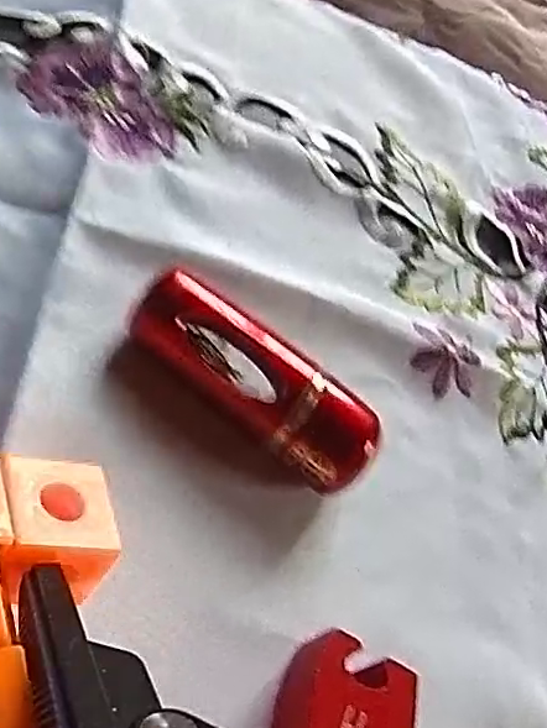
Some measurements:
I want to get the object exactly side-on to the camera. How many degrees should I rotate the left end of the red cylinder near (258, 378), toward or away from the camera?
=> 0°
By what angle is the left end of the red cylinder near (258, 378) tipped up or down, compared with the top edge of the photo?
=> up by 38°
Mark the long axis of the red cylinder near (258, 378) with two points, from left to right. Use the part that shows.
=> (146, 294) and (366, 467)
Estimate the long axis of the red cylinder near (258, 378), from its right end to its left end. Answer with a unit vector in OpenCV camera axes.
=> (-0.80, -0.60, -0.01)
